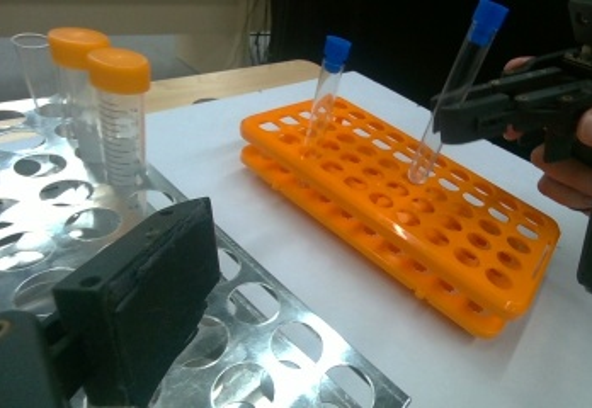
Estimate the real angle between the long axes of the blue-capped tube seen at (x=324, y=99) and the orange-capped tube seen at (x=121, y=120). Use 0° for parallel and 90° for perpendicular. 4°
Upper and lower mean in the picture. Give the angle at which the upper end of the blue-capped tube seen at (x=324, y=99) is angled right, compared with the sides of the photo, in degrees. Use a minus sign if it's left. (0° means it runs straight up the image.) 15
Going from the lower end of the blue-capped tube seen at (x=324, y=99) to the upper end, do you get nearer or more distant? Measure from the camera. nearer
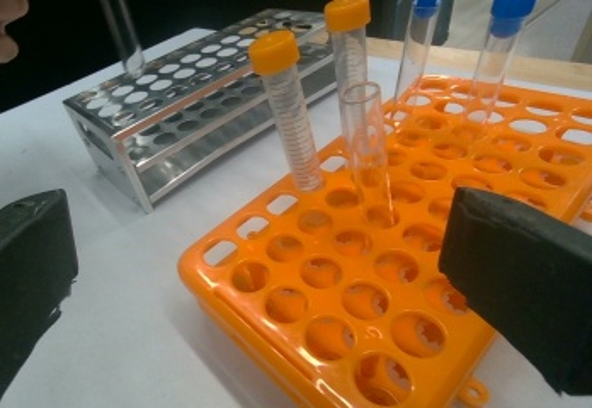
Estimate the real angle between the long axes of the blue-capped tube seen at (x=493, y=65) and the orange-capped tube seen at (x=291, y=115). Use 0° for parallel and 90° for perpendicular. 10°
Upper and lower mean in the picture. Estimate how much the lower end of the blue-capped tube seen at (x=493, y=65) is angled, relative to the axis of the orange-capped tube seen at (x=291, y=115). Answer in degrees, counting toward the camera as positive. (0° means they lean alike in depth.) -4
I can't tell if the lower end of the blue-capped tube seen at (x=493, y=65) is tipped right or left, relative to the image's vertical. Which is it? left
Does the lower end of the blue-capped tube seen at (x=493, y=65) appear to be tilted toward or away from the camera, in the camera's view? away from the camera
